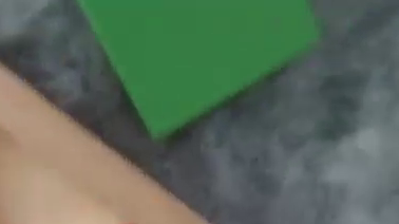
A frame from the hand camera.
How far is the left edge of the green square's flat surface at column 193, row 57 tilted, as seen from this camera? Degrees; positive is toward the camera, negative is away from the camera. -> 6
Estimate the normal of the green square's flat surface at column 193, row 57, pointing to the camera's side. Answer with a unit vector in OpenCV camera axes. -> (0.12, 0.15, -0.98)
